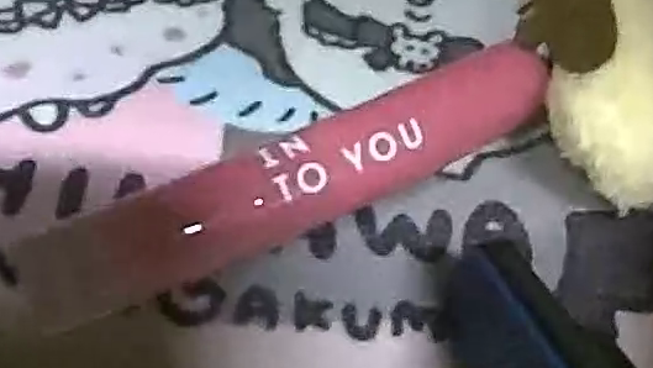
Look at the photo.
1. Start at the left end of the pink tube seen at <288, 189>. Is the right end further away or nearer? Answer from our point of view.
Further away.
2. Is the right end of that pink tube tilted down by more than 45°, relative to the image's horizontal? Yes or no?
No.
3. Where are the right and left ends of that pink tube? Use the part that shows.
<547, 66> and <21, 293>
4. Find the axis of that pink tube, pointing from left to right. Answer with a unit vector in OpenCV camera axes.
[0.87, -0.38, 0.30]
